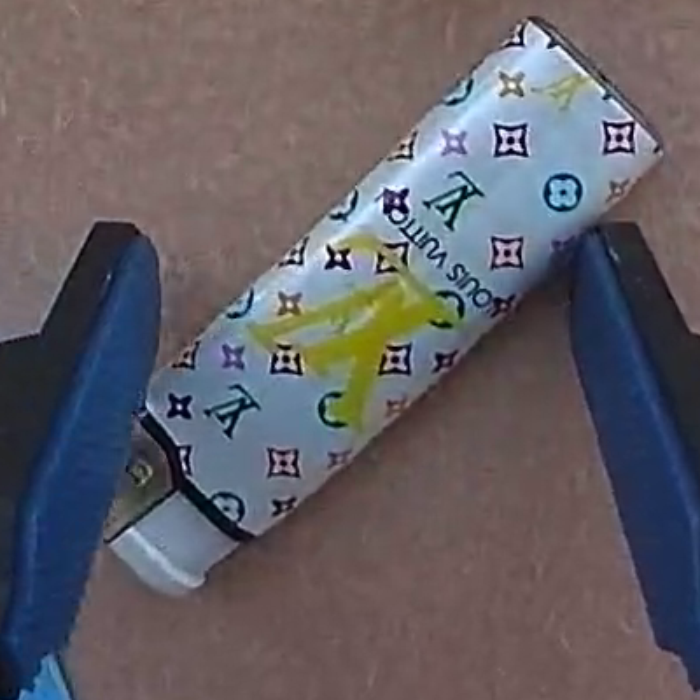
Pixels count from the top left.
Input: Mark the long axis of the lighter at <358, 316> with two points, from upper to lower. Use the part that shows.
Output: <593, 65> and <113, 553>
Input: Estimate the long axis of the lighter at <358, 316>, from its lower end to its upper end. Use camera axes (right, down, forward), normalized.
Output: (0.68, -0.70, -0.20)
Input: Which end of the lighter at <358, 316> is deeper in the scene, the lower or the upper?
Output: The lower end
